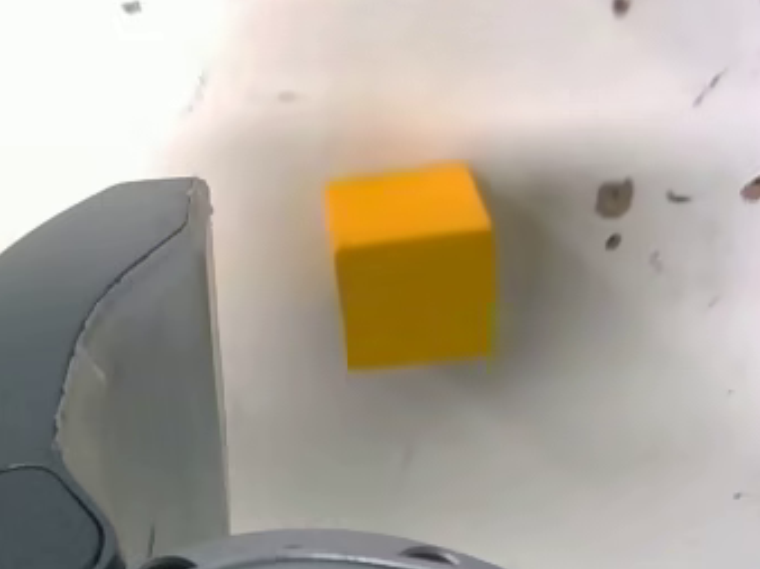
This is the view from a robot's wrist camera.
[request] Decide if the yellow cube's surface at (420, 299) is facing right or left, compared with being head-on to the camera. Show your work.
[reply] Normal (right, down, forward): [0.18, 0.52, -0.84]
Result: Right
